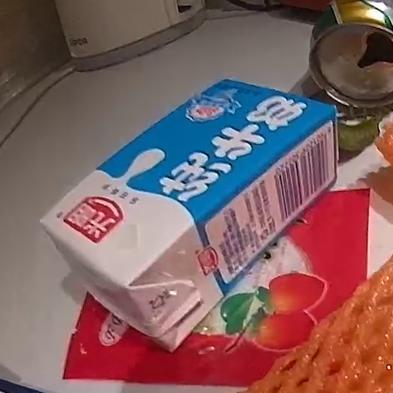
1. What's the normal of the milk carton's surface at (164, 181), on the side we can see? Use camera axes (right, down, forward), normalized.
(-0.25, -0.72, -0.64)
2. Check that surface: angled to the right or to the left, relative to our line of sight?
to the left
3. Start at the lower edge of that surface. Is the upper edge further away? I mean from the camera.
yes
